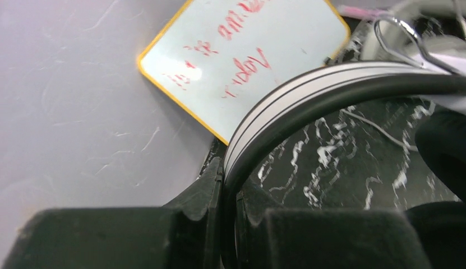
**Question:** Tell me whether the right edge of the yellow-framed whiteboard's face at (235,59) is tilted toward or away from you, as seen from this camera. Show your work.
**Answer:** Normal (right, down, forward): [0.24, 0.21, -0.95]
Result: away

